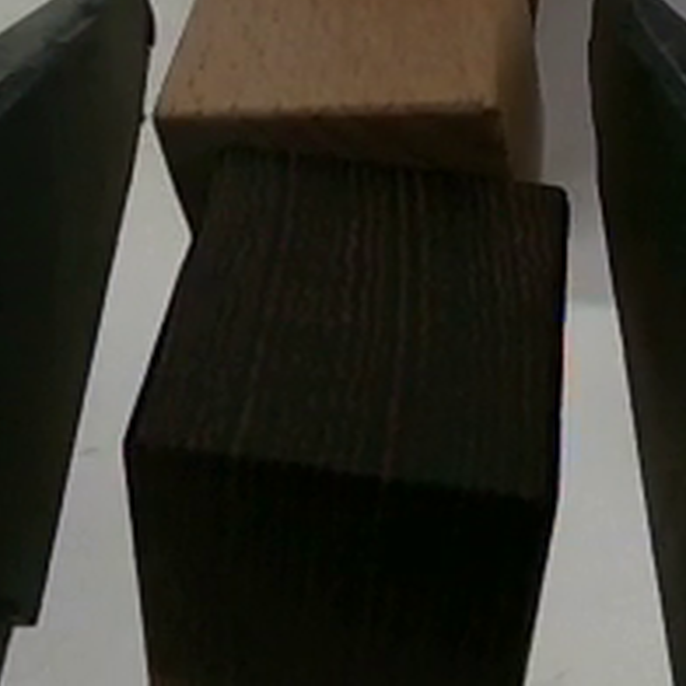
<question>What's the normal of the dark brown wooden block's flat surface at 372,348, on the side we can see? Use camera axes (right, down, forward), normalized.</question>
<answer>x=0.00, y=-0.58, z=-0.81</answer>
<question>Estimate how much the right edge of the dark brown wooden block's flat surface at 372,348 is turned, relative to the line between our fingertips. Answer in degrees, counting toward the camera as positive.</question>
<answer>-2</answer>
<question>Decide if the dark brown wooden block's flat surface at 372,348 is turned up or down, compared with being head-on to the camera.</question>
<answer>up</answer>
